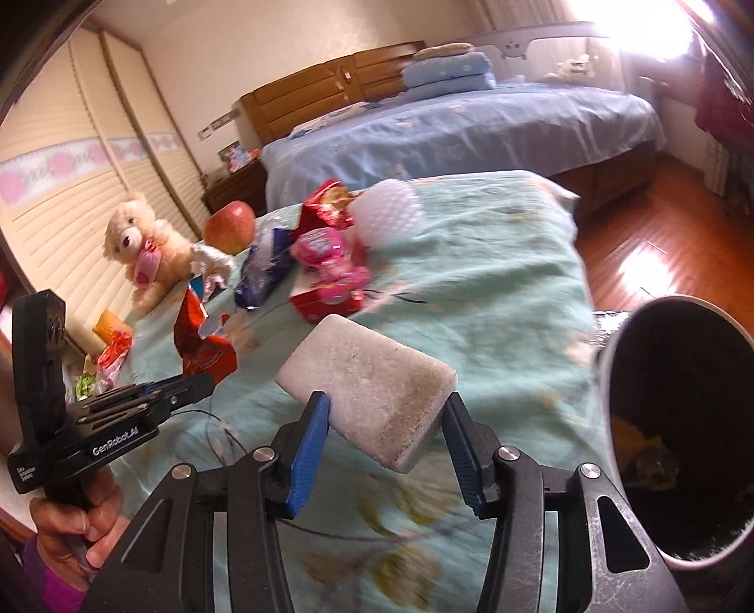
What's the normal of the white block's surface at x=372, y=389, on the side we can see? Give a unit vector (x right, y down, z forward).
x=-0.33, y=-0.64, z=-0.70
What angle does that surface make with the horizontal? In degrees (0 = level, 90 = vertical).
5°
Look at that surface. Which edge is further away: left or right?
left
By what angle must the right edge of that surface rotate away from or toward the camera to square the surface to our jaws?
turn it 18° away from the camera
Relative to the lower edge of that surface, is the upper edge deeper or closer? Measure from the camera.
deeper
